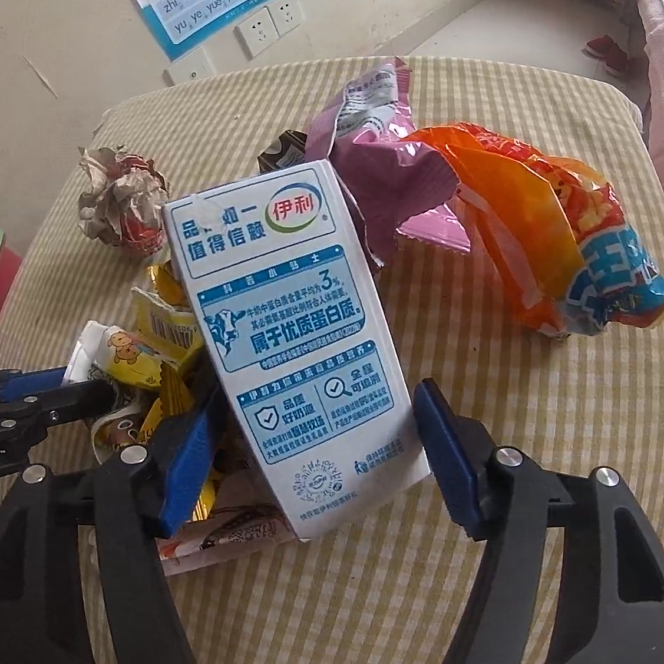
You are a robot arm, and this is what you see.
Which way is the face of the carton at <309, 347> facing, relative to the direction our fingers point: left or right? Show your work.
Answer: Normal (right, down, forward): [0.34, 0.06, -0.94]
Fingers: [-0.03, -0.35, 0.93]
Result: right
